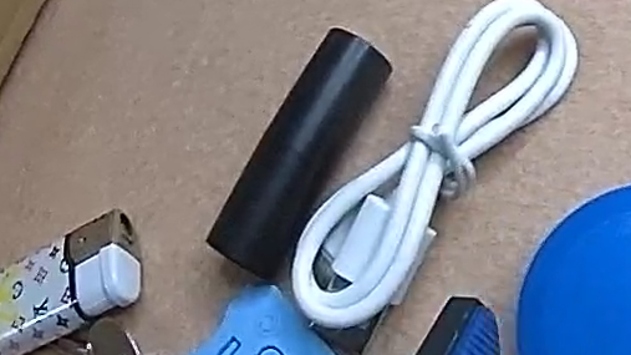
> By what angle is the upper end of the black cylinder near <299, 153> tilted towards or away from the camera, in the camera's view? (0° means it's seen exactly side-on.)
7 degrees away
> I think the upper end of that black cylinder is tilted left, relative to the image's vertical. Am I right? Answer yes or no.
no
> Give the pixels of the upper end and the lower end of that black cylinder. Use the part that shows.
<367, 41> and <237, 267>
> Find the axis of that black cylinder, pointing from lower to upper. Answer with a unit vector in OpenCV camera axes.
x=0.51, y=-0.86, z=0.10
